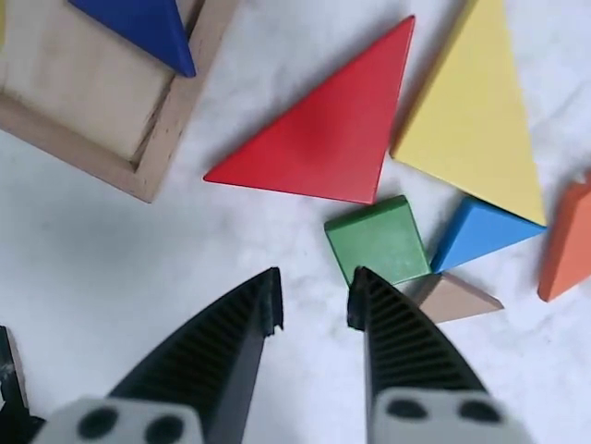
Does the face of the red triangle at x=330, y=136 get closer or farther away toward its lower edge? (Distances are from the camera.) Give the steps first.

Normal (right, down, forward): [-0.04, 0.41, -0.91]
Result: Farther away.

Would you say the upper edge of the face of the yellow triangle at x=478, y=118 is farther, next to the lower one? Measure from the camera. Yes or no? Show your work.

Normal (right, down, forward): [-0.02, 0.38, -0.92]
Result: No.

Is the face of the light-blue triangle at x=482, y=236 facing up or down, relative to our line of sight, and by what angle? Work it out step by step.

Normal (right, down, forward): [-0.04, 0.42, -0.91]
Result: Down by 28°.

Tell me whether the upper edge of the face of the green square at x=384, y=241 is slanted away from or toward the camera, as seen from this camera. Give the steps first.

Normal (right, down, forward): [-0.03, 0.39, -0.92]
Result: Toward.

